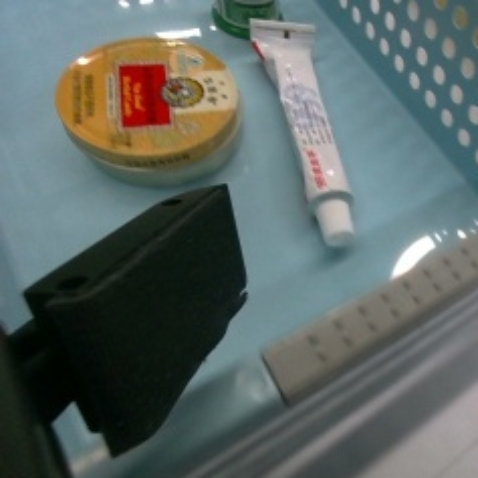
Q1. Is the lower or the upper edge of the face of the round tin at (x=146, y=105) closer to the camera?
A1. lower

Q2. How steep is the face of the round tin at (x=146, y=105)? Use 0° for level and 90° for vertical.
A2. 1 degree

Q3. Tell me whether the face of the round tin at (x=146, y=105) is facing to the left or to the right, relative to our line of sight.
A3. left

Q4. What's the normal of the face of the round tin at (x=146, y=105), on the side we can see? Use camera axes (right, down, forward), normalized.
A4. x=-0.11, y=-0.47, z=-0.88

